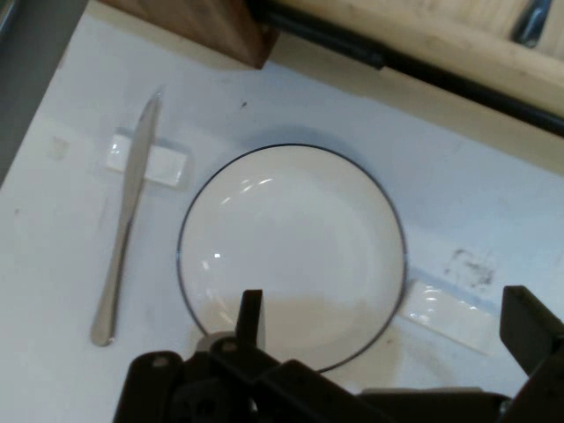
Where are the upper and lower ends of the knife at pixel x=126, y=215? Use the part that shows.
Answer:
x=151, y=89 and x=99, y=346
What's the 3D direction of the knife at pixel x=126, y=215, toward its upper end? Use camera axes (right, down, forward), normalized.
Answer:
[0.17, -0.98, 0.10]
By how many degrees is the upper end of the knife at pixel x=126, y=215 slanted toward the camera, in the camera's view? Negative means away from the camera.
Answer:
-2
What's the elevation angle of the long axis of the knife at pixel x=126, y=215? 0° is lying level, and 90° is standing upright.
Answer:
1°.
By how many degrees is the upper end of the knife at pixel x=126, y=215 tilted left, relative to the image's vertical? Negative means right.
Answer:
-11
